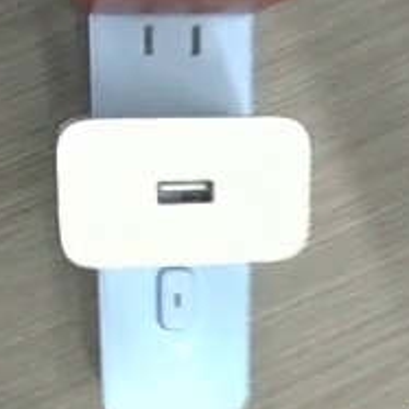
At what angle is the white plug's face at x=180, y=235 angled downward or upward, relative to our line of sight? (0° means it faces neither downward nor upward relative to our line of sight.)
8 deg down.

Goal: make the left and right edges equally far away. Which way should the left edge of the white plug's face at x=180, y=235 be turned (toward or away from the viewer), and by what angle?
Turn it 8 deg away from the viewer.

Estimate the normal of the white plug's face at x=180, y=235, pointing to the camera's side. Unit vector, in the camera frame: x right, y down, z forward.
(0.16, 0.10, -0.98)

